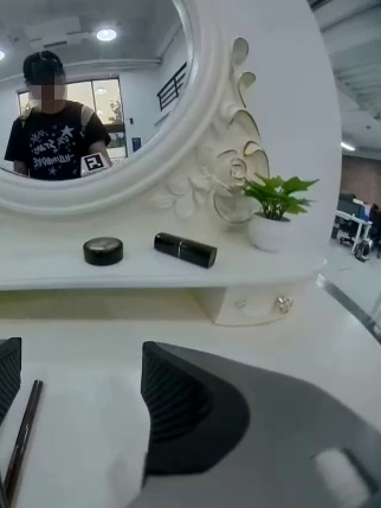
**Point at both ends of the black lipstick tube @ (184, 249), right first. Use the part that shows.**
(215, 260) and (154, 239)

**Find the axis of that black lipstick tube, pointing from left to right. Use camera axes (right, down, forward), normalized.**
x=0.89, y=0.31, z=-0.34

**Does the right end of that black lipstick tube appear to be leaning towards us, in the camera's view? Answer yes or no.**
Yes.

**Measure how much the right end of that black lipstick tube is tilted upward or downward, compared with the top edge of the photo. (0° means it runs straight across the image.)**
Down by 19 degrees.

